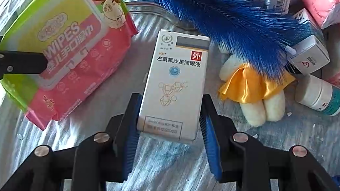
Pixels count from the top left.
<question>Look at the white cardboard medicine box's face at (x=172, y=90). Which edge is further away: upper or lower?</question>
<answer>upper</answer>
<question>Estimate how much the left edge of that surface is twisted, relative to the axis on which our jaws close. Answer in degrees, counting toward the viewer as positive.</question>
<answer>-1</answer>
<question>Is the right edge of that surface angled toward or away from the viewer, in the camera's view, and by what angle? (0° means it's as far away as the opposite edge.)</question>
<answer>0°</answer>
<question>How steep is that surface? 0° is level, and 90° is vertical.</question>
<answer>3°</answer>
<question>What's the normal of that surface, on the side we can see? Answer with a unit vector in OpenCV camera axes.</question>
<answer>[-0.01, -0.24, -0.97]</answer>
